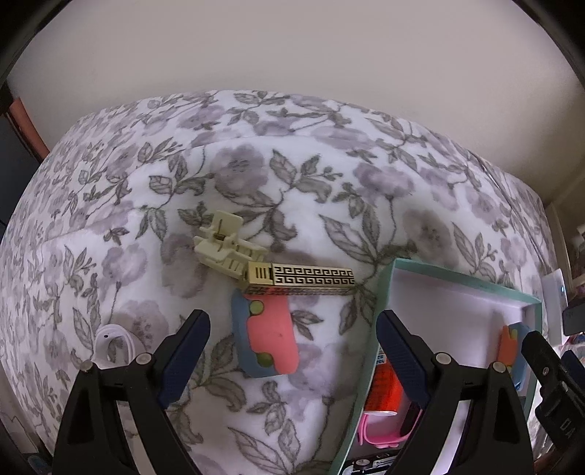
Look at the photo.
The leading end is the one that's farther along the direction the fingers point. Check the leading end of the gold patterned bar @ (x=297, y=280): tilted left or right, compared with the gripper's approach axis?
Right
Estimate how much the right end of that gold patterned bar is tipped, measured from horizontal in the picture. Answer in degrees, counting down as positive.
3
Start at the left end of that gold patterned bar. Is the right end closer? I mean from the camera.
Nope
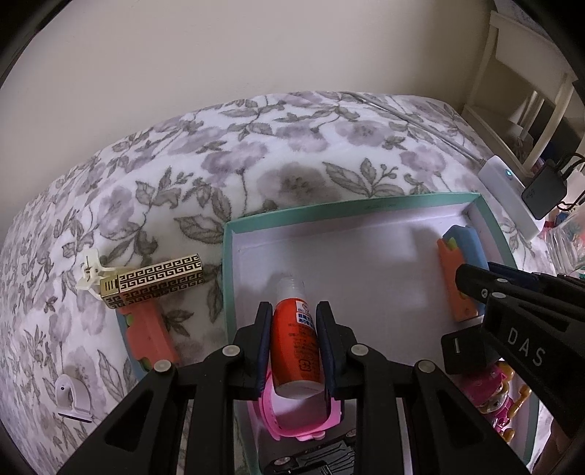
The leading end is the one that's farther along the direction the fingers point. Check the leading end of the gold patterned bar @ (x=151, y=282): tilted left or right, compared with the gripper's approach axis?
Right
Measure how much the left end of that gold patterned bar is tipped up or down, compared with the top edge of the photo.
Down by 16°
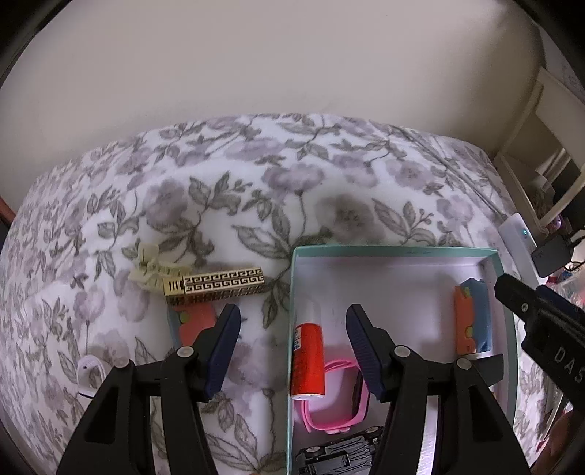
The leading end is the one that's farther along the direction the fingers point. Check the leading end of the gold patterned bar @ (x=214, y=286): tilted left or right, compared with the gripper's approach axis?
Right
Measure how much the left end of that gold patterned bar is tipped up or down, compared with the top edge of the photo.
Down by 9°
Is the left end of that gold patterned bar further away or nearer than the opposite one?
Nearer
